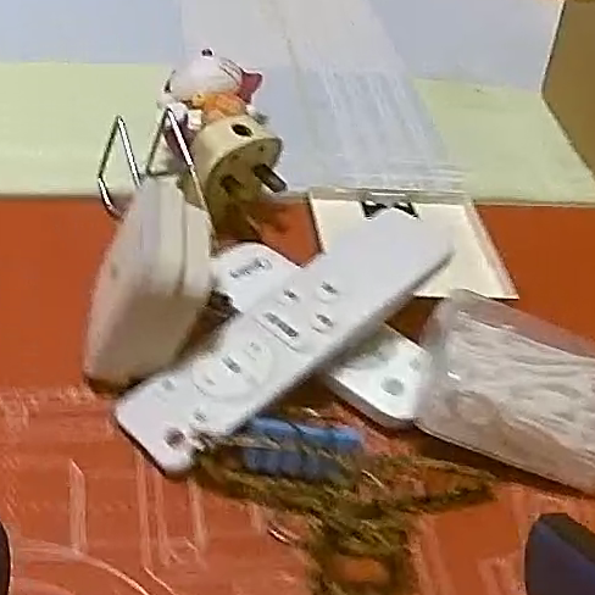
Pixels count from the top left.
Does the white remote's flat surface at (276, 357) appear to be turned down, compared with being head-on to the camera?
no
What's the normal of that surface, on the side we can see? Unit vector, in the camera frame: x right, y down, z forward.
[-0.07, -0.64, -0.76]
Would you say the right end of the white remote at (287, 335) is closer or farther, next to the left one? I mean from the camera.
farther
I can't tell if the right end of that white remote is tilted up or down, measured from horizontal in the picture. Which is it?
up
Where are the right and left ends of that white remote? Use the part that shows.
(435, 220) and (138, 450)
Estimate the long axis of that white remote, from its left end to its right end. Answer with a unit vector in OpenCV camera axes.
[0.73, -0.55, 0.40]
